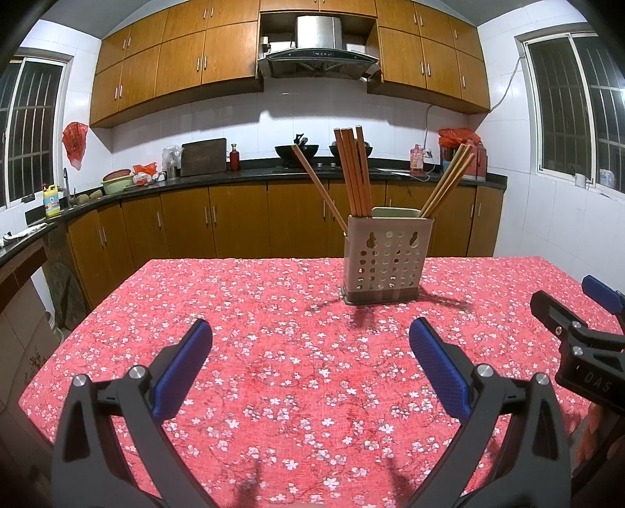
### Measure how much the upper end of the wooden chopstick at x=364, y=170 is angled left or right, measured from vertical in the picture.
7 degrees left

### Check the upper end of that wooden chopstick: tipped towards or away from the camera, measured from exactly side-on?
towards the camera

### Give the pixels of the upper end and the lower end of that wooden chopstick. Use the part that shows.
x=358, y=125 and x=369, y=216

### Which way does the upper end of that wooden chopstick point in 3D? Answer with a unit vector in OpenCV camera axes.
[-0.23, -0.66, -0.72]

